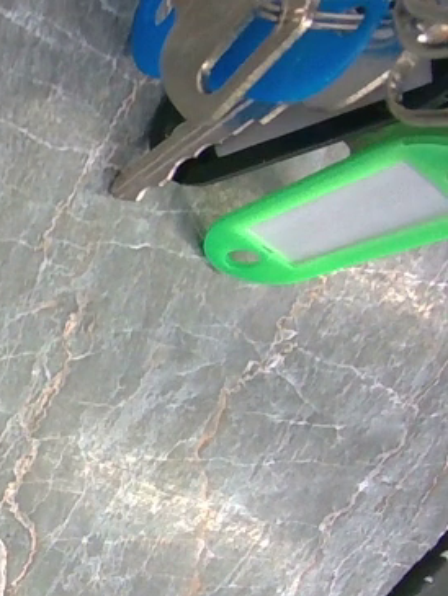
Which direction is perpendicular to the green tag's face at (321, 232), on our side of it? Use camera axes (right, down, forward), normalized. [-0.10, 0.83, -0.55]
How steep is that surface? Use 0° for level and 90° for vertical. 54°
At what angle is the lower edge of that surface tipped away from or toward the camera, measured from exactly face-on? away by 52°
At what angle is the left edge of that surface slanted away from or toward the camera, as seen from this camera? away by 4°
